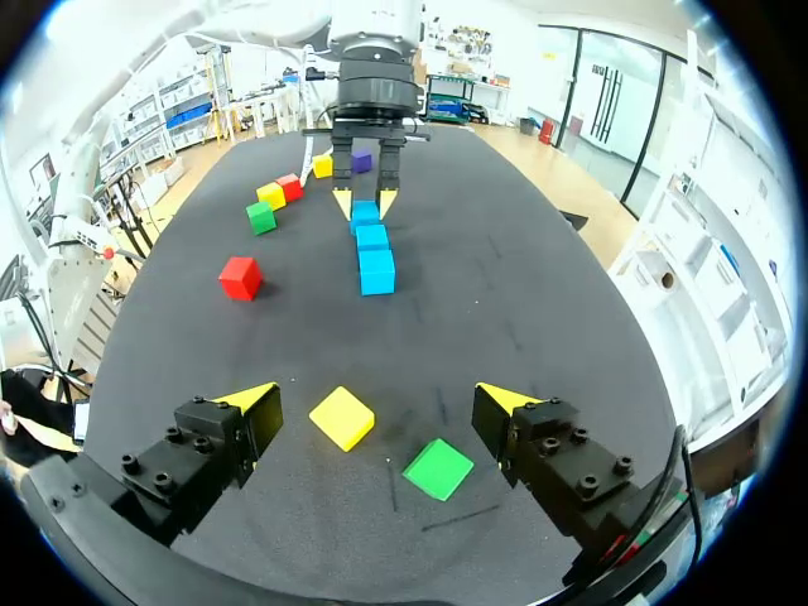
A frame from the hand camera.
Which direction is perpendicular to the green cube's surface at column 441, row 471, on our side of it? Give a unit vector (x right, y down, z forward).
x=0.07, y=-0.61, z=-0.79
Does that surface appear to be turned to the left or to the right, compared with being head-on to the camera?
To the right
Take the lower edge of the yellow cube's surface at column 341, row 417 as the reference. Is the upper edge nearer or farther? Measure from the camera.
Farther
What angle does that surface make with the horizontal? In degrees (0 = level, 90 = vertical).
0°
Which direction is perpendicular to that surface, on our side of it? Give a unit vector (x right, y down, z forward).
x=0.07, y=-0.61, z=-0.79
